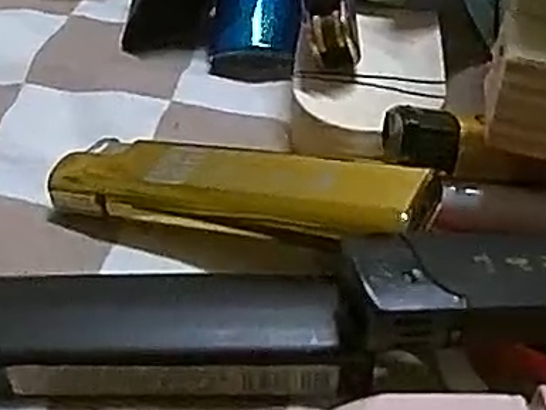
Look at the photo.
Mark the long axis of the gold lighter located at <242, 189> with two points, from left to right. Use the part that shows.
<49, 175> and <435, 207>

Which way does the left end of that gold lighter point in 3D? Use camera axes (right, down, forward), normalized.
x=-0.90, y=-0.09, z=0.42

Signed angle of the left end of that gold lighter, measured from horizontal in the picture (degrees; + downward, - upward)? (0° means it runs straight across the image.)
-5

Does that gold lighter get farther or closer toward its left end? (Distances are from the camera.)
Farther

